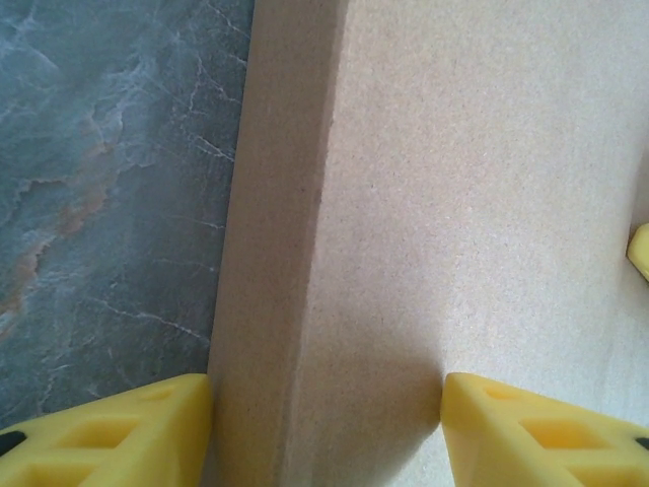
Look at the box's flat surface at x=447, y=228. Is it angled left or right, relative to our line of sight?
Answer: Right
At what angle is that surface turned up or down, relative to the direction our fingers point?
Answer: 18 degrees up
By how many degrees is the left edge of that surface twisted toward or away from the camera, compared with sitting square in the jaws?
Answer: 37 degrees toward the camera
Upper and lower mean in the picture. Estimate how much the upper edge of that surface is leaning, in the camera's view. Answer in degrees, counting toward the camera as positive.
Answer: 6
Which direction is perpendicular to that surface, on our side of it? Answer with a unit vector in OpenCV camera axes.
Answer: (0.60, 0.09, -0.80)
